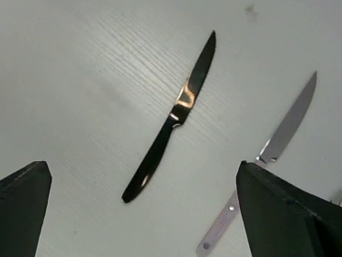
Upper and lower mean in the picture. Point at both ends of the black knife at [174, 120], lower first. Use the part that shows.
[127, 204] and [220, 35]

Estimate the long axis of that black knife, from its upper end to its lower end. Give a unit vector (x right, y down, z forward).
x=-0.47, y=0.86, z=-0.21

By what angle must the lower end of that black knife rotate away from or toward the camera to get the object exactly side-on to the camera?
turn it 14 deg away from the camera

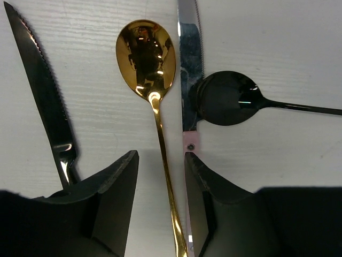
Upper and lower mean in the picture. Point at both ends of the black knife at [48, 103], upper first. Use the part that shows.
[13, 2] and [76, 183]

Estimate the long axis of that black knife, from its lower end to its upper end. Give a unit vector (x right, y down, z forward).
x=-0.23, y=-0.96, z=-0.19

